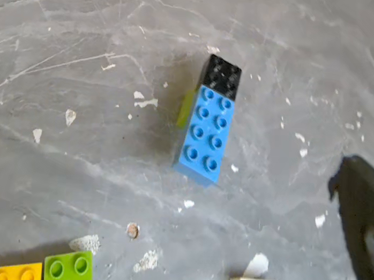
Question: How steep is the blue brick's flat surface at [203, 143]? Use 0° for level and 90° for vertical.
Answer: 2 degrees

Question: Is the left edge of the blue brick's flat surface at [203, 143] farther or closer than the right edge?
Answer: closer

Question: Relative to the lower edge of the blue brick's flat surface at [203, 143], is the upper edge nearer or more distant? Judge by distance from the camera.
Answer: more distant

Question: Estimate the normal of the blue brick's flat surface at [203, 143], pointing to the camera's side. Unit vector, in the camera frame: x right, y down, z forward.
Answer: x=0.31, y=-0.27, z=-0.91

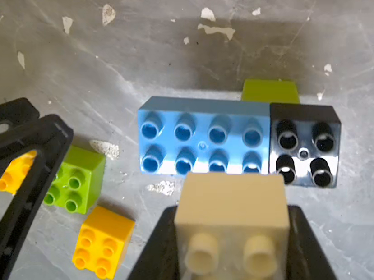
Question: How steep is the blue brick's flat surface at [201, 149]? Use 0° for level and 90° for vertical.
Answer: 3 degrees

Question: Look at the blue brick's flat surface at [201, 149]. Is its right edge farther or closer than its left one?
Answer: closer

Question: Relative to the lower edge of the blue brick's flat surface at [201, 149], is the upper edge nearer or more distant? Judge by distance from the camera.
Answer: nearer

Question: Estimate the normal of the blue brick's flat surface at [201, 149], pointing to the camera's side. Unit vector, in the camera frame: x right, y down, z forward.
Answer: x=-0.19, y=0.38, z=-0.90

